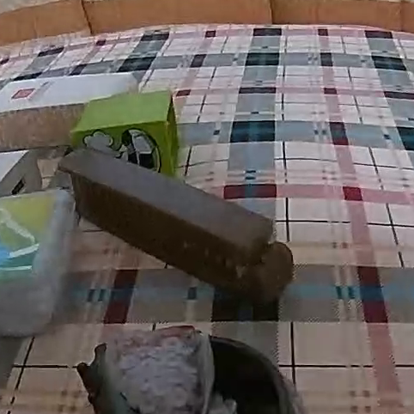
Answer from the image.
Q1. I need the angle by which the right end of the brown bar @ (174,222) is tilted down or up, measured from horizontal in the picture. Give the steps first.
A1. Ends: right (289,281); left (58,165)
Result: Down by 27°.

